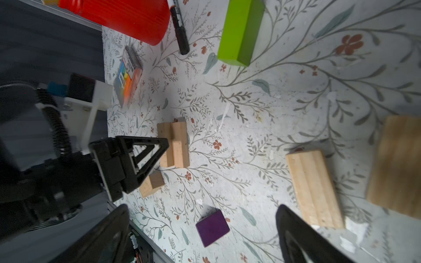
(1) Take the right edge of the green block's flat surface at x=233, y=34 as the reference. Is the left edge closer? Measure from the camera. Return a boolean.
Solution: false
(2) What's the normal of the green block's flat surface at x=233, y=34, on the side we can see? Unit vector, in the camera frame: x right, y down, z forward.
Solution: [-0.64, 0.05, -0.76]
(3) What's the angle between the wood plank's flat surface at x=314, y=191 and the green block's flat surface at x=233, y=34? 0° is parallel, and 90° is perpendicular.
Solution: 1 degree
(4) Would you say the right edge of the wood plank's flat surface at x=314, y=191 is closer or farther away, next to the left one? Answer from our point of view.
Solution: closer
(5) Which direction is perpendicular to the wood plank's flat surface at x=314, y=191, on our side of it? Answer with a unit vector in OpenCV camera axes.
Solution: [-0.66, 0.06, -0.75]
